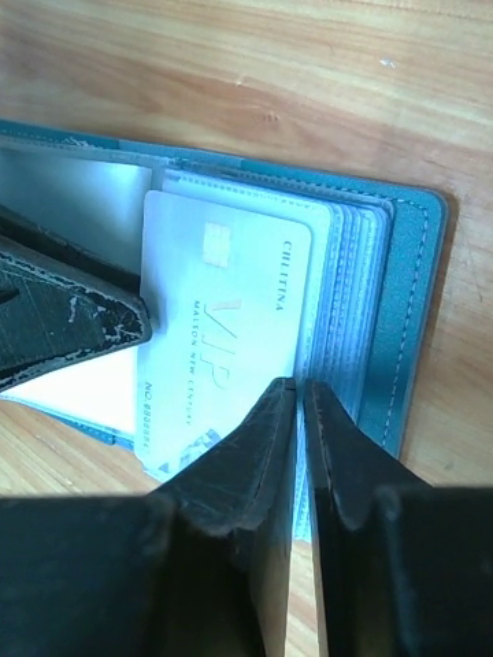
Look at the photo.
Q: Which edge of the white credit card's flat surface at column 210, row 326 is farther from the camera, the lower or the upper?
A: the lower edge
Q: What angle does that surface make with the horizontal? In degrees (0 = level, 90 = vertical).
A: 4 degrees
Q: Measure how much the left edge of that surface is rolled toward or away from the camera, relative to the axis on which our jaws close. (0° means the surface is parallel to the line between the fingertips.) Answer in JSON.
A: {"direction": "away", "degrees": 27}
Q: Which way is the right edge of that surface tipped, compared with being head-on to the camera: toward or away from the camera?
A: toward
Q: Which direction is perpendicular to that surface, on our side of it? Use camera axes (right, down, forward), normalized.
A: x=-0.55, y=0.22, z=-0.81
